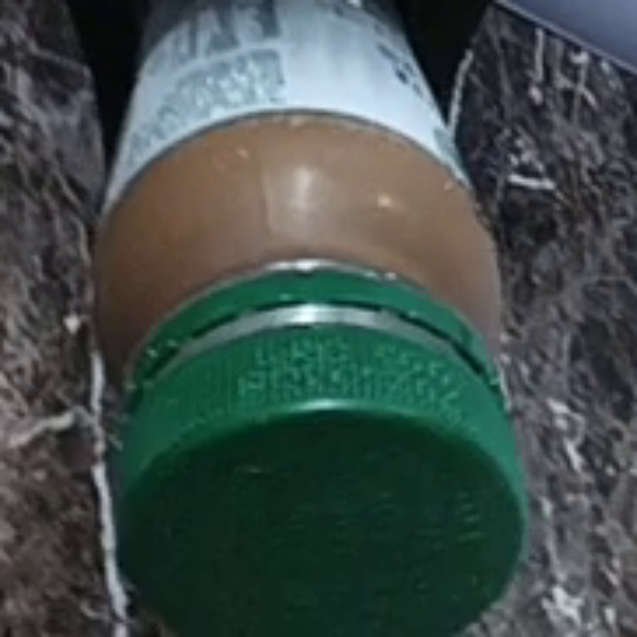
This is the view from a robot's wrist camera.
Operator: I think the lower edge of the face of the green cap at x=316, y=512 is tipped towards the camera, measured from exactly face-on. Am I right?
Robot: no
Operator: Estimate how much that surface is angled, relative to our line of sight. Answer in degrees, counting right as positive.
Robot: 11
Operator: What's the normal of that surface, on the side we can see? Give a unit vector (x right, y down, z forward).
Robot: x=0.13, y=0.59, z=-0.80
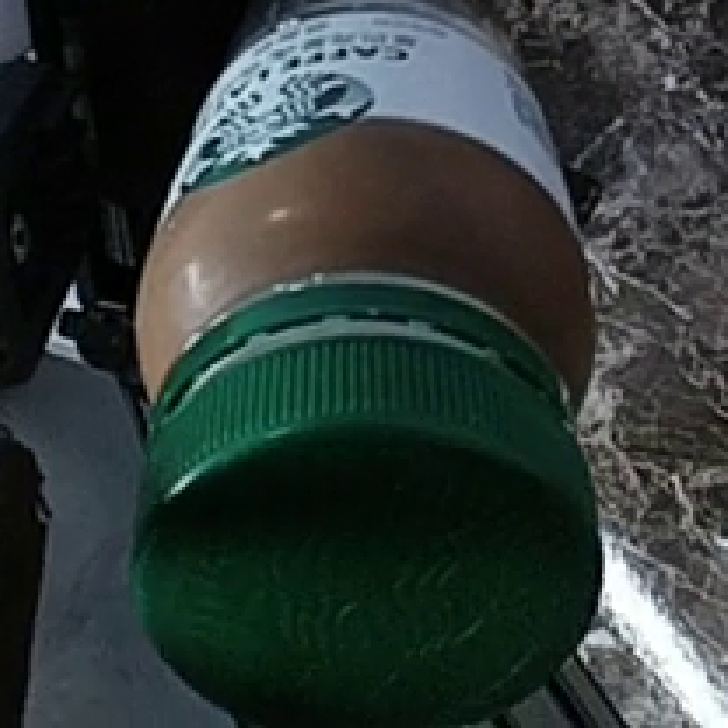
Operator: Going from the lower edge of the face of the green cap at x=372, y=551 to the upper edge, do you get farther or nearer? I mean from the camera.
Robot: nearer
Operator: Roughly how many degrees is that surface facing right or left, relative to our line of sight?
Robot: 2 deg left
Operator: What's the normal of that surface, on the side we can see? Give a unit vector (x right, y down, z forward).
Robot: x=-0.03, y=0.46, z=-0.89
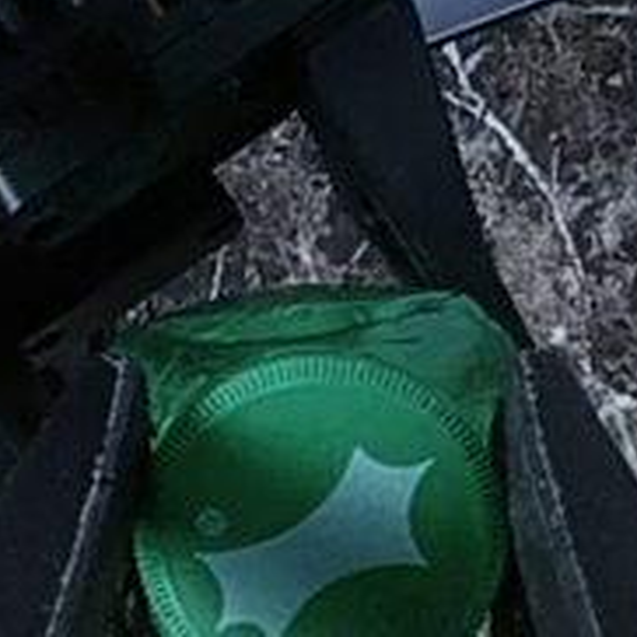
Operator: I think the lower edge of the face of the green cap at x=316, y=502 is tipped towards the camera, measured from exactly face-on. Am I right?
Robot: no
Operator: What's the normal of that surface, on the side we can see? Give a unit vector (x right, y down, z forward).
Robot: x=0.01, y=0.08, z=-1.00
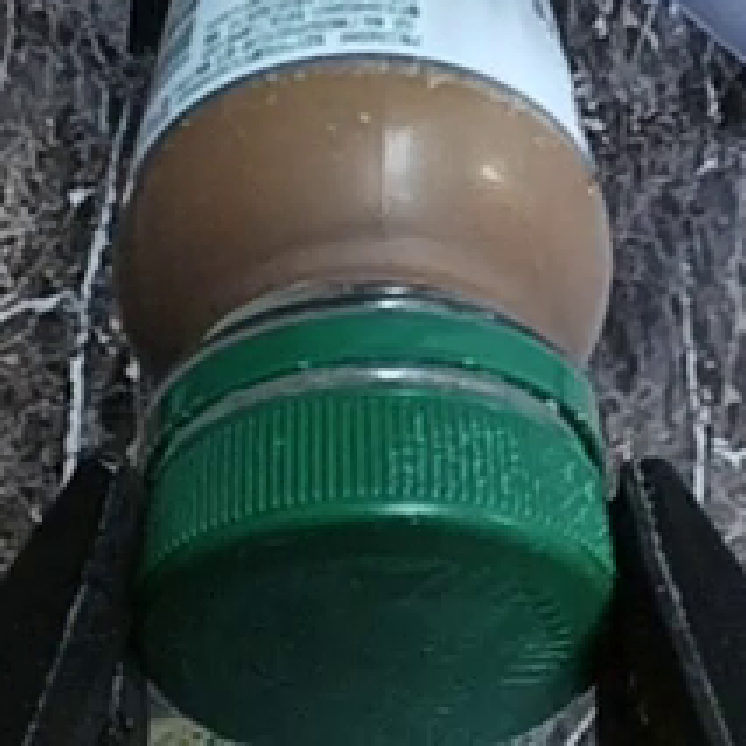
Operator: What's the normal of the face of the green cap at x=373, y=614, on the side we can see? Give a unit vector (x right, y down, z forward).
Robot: x=0.01, y=0.63, z=-0.78
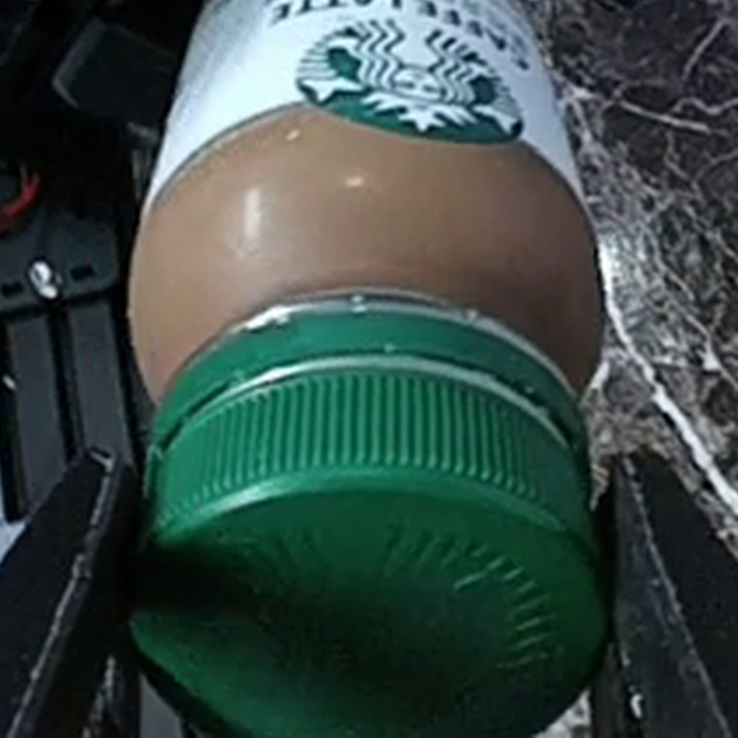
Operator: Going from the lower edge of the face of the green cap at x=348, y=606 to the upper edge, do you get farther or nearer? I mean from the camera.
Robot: nearer
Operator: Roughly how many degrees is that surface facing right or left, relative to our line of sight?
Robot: 4 deg left
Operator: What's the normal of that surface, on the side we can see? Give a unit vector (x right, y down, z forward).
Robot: x=-0.03, y=0.55, z=-0.84
